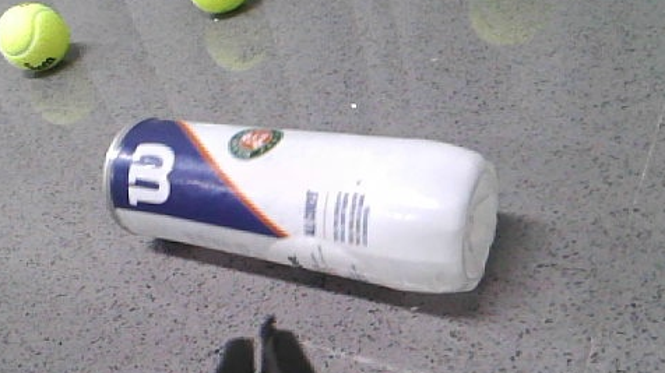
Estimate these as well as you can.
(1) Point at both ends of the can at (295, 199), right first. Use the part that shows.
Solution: (495, 228) and (103, 172)
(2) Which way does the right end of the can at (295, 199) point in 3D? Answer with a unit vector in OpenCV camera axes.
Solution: [0.91, 0.12, -0.40]
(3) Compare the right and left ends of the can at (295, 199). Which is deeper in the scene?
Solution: left
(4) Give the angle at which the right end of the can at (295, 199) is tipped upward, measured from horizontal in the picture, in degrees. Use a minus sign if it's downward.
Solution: -8
